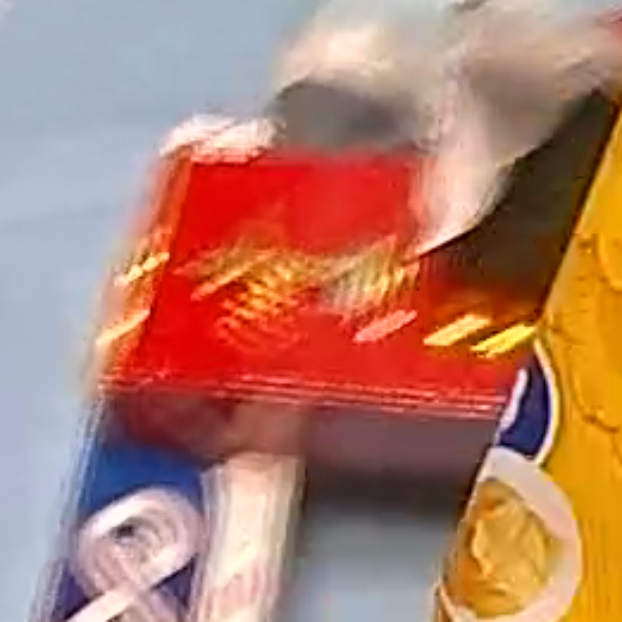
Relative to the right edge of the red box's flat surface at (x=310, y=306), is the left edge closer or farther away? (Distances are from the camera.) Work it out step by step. Normal (right, down, forward): [-0.13, -0.65, -0.75]
Result: Farther away
